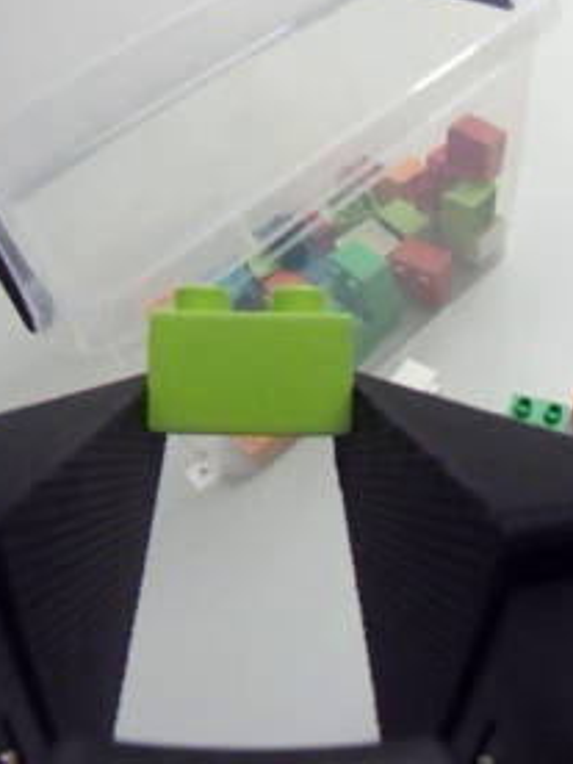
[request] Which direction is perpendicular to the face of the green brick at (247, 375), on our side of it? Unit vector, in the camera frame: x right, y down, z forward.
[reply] [0.07, 0.07, -1.00]
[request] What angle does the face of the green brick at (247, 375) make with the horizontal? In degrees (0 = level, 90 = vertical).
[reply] 41 degrees
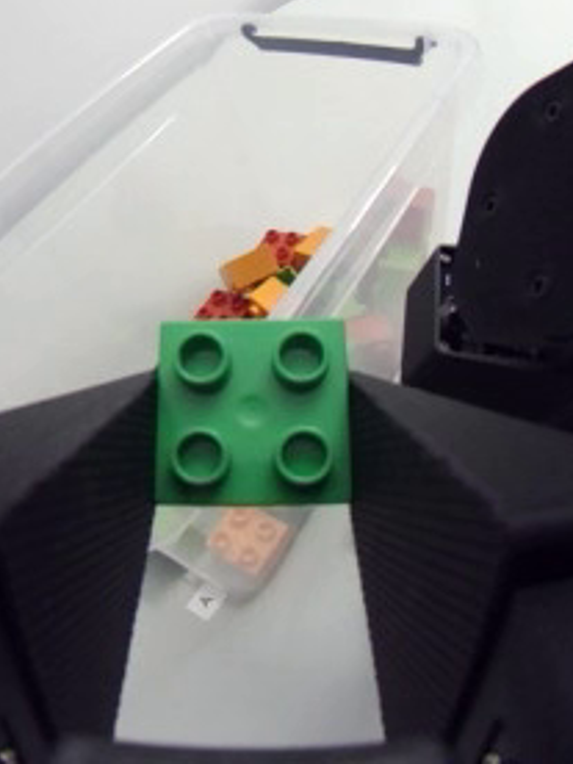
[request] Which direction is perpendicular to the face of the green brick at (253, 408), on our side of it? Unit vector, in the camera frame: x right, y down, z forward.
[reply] [0.02, -0.08, -1.00]
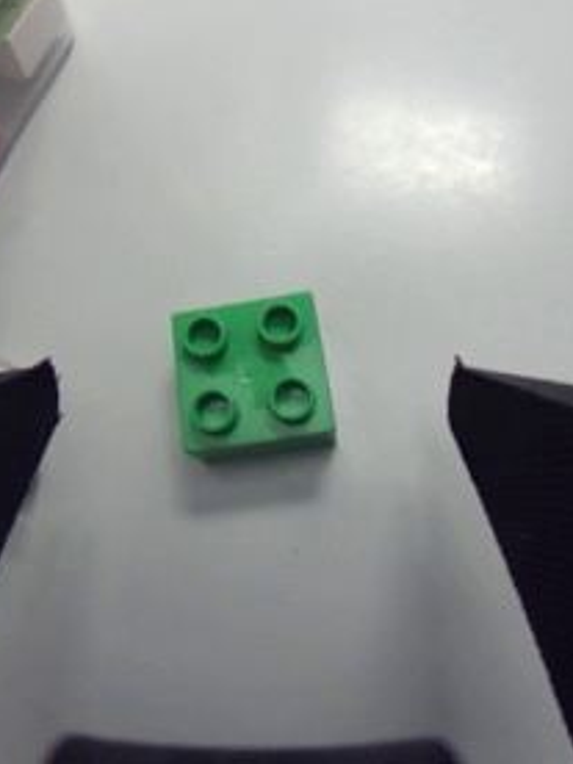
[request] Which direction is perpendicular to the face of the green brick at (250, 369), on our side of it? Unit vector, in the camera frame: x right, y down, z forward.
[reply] [-0.06, -0.22, -0.97]
